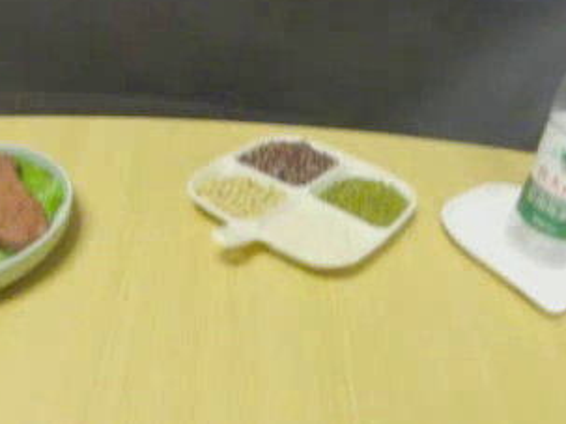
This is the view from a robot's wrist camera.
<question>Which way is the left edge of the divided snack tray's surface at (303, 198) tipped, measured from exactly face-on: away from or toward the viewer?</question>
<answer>toward</answer>
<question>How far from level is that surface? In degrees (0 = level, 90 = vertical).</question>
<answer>1 degree</answer>
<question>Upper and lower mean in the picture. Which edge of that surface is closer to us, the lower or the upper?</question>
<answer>lower</answer>
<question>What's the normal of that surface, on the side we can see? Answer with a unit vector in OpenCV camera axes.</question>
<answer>(0.10, -0.81, -0.58)</answer>
